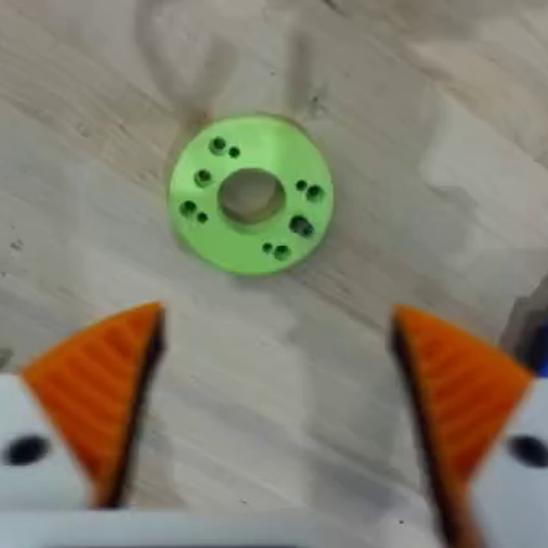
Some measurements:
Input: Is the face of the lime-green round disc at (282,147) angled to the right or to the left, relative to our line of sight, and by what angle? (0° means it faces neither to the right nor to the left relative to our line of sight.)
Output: 4° to the right
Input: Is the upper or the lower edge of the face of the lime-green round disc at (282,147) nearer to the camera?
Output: the upper edge
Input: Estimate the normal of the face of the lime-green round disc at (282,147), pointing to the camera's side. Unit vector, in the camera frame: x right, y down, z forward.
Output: (0.05, 0.41, -0.91)
